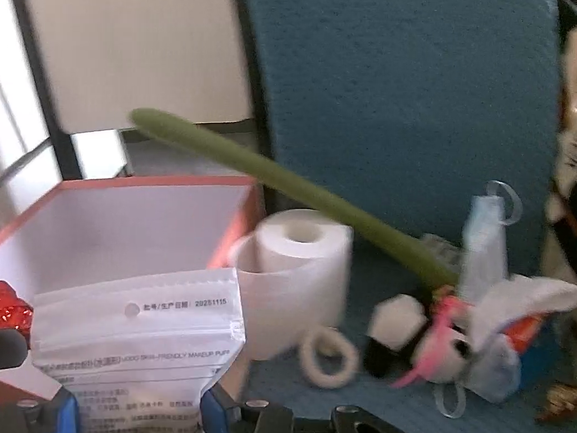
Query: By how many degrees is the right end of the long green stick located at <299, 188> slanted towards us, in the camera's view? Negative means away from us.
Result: -5
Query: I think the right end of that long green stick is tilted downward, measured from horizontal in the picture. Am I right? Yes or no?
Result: yes
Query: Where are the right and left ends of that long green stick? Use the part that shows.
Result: <455, 282> and <131, 112>
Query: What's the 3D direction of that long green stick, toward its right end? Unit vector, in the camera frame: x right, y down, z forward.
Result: x=0.89, y=0.45, z=0.08
